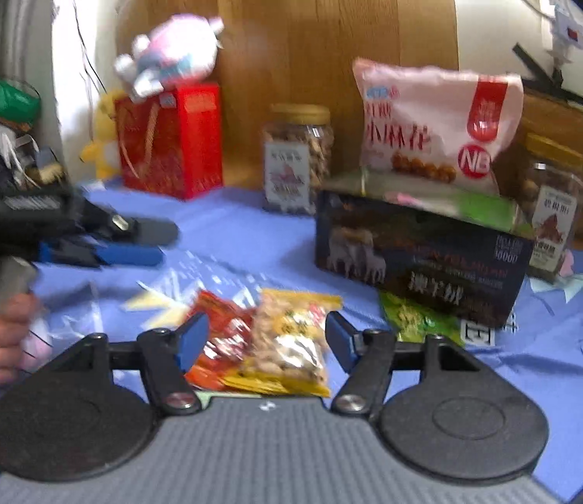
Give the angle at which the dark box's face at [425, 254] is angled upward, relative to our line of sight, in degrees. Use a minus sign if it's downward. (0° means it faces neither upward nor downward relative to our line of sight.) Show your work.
Normal (right, down, forward): (-0.58, 0.36, -0.73)
Result: -22

